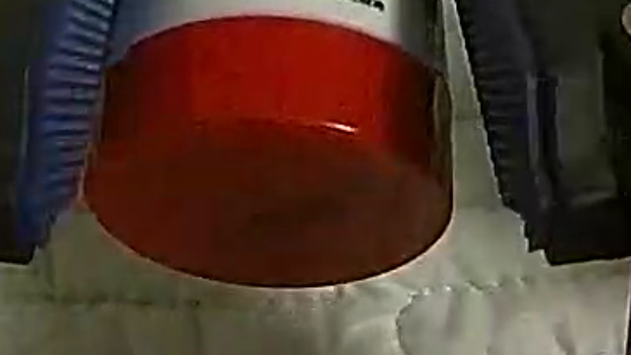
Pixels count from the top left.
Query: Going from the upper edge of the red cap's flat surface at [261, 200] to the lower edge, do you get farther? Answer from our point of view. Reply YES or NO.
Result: YES
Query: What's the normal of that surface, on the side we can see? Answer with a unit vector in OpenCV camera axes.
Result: x=-0.01, y=0.86, z=-0.51
